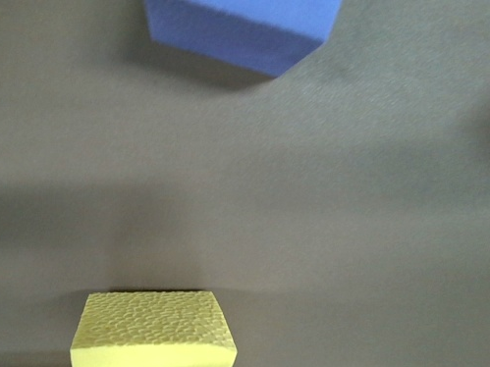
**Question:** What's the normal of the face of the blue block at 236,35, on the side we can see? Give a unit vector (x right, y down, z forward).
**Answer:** x=-0.28, y=0.96, z=0.02

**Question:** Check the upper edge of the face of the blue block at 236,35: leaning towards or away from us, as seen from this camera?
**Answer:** towards

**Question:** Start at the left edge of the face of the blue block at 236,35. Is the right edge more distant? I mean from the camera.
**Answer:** no

